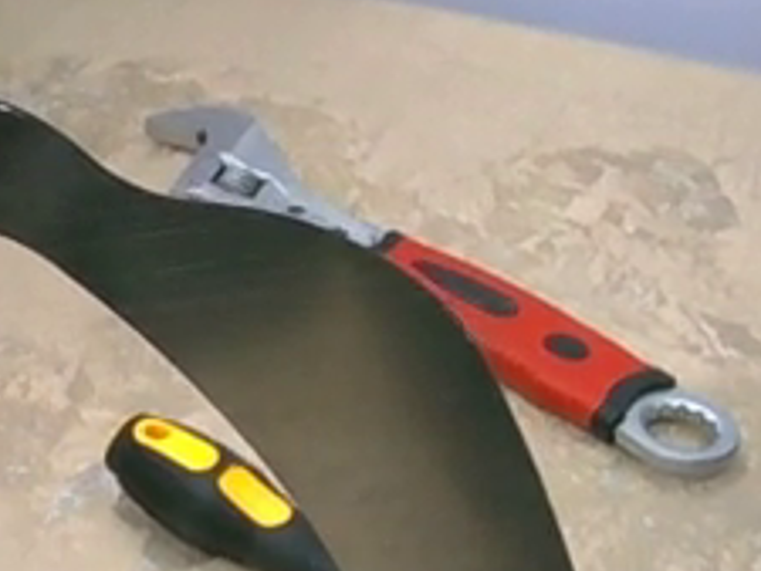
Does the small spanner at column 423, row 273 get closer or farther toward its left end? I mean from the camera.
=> farther
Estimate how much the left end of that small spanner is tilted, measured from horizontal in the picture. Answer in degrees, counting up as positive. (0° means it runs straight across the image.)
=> 31
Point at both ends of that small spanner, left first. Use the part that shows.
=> column 155, row 109 and column 731, row 461
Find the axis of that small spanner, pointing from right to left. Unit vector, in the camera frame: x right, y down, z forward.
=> (-0.69, -0.47, 0.55)
